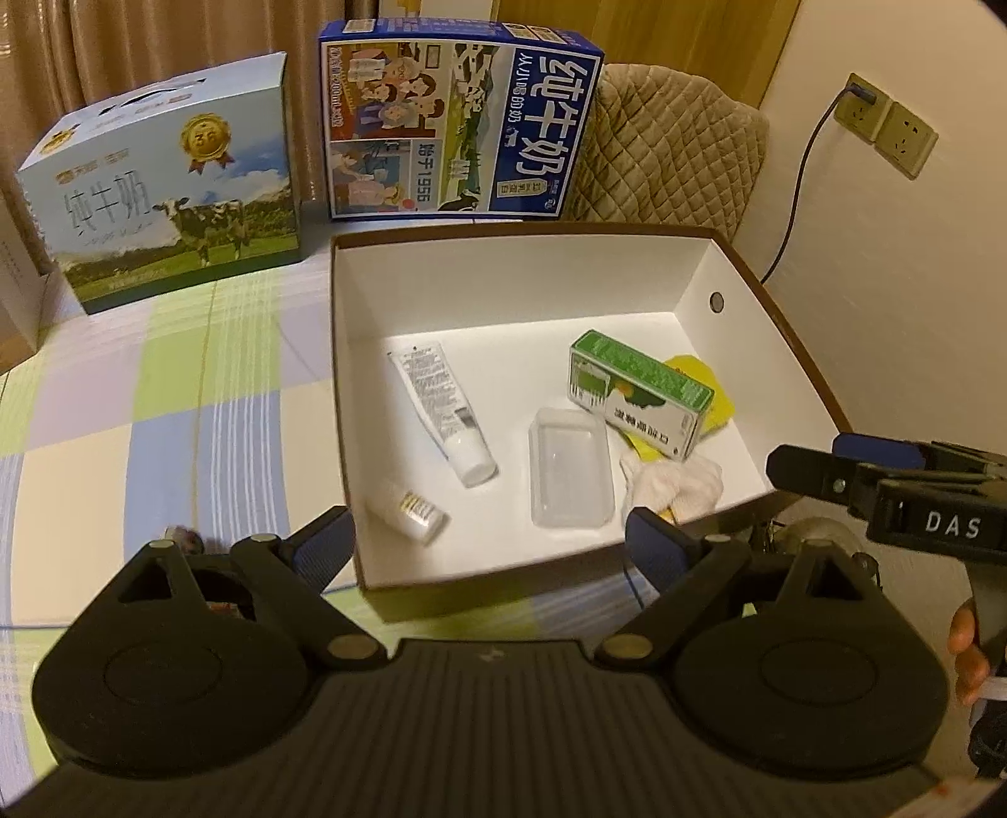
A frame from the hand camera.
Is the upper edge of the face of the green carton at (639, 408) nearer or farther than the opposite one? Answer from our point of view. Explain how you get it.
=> Normal (right, down, forward): (-0.67, 0.55, -0.50)
Result: nearer
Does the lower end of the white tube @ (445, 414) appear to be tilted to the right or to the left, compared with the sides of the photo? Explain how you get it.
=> Ends: lower (480, 485); upper (411, 342)
Result: right
